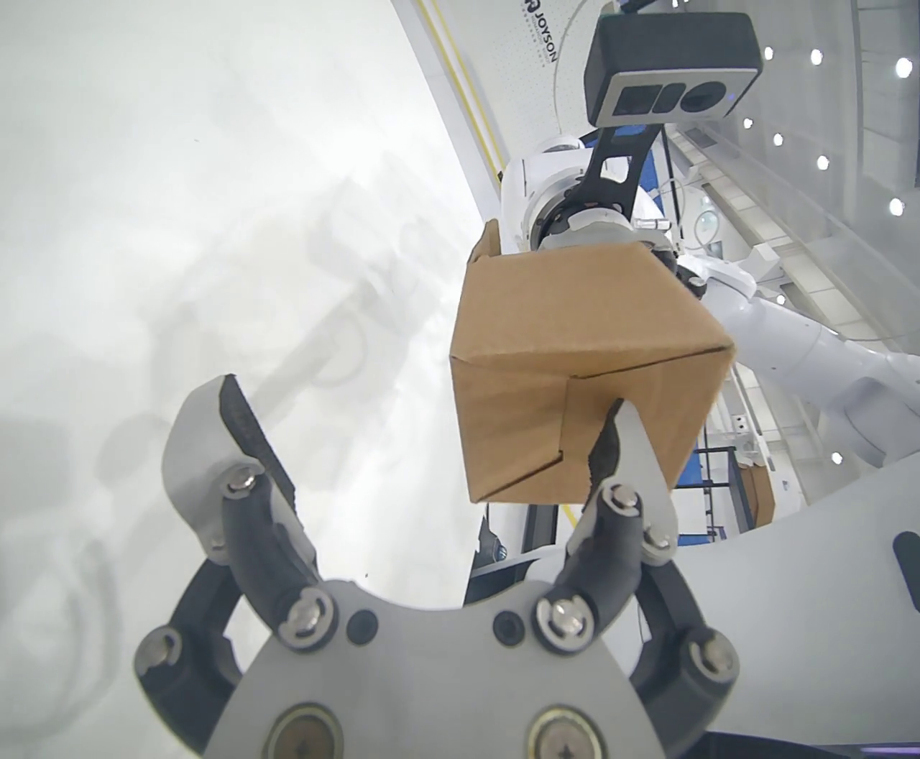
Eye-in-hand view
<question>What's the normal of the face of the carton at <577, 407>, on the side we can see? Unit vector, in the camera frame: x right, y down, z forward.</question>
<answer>[-0.07, 0.63, -0.77]</answer>
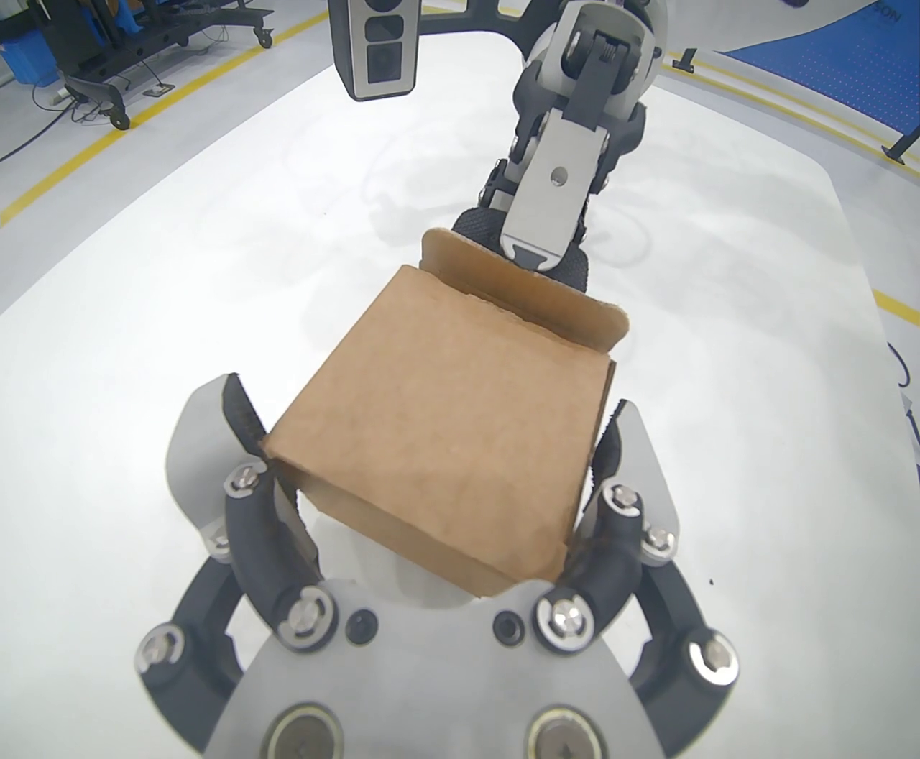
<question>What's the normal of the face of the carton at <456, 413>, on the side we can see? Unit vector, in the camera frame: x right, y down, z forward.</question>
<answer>[0.20, -0.47, -0.86]</answer>
